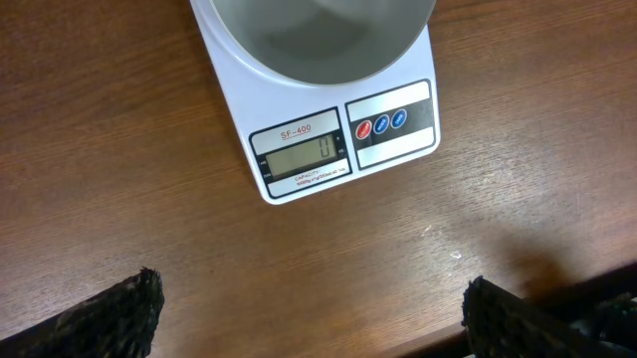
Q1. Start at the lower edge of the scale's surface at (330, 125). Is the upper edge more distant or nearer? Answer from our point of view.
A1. Nearer.

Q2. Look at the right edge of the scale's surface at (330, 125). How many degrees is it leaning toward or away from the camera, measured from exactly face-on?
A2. 14 deg away.

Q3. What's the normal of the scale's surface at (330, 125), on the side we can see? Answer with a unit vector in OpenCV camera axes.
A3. (0.20, 0.36, -0.91)

